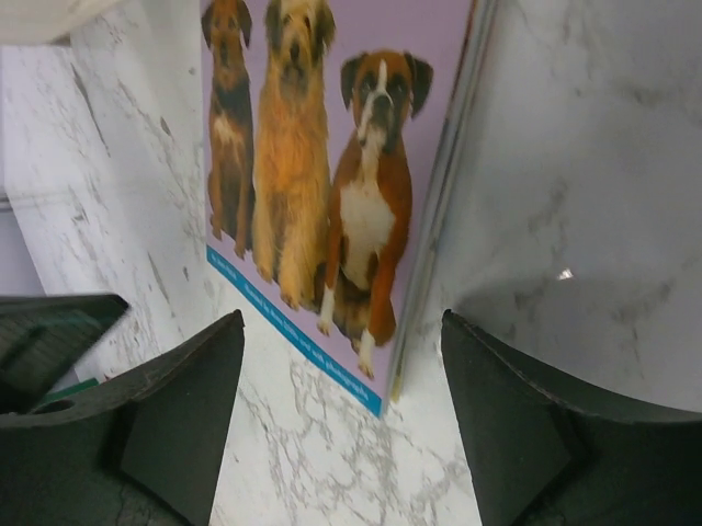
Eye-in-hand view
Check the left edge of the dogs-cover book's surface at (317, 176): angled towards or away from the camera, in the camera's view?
away
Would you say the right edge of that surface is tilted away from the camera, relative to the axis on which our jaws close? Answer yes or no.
no
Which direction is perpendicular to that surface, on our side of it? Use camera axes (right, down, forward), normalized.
[-0.75, 0.20, -0.63]
